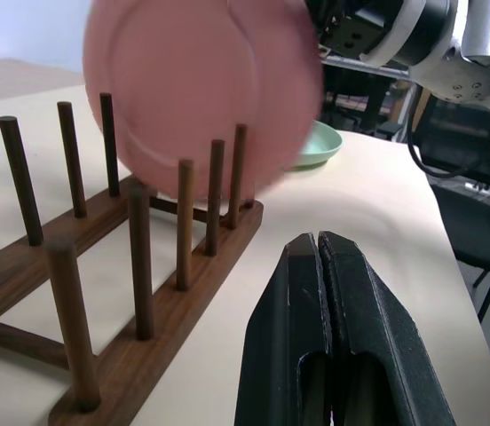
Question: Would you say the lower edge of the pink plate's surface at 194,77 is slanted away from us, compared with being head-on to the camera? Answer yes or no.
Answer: Yes

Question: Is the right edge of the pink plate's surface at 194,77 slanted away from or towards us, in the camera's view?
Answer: Towards

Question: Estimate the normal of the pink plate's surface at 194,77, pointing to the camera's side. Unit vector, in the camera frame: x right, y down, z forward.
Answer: x=-0.37, y=0.45, z=-0.81

